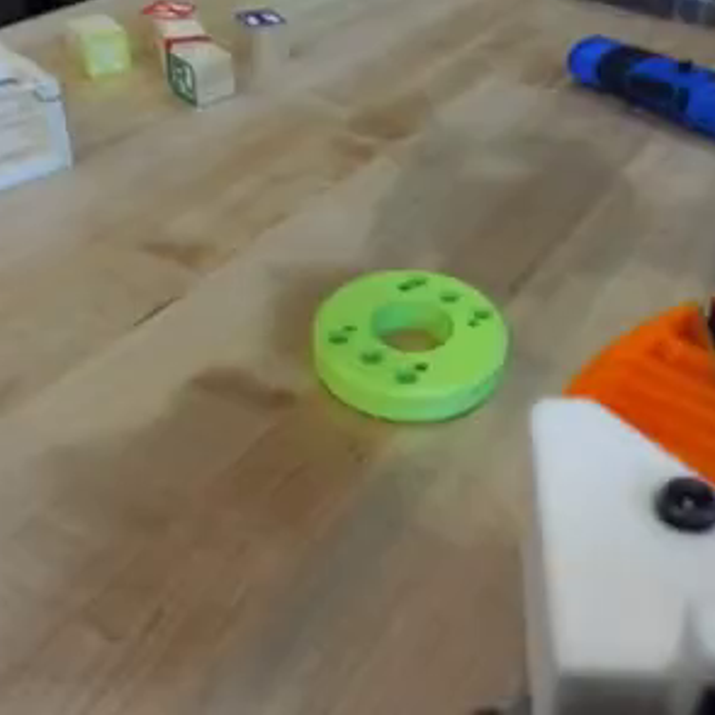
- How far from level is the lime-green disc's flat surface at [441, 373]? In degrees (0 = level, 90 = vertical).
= 1 degree.
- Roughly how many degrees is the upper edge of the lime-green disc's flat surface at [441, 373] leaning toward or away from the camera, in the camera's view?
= 48 degrees away.
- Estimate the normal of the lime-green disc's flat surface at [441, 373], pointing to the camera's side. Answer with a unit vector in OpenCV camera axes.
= [0.03, -0.75, -0.66]
